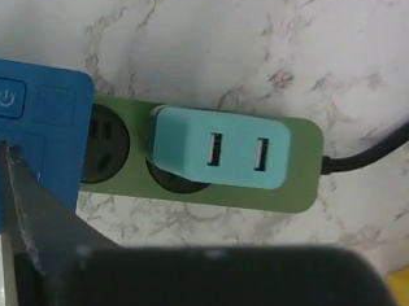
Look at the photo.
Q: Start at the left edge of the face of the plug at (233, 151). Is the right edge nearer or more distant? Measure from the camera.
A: More distant.
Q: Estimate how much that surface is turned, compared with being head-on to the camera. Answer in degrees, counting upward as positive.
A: -6
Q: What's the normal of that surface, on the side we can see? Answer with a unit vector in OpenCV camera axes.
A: (0.40, 0.11, -0.91)
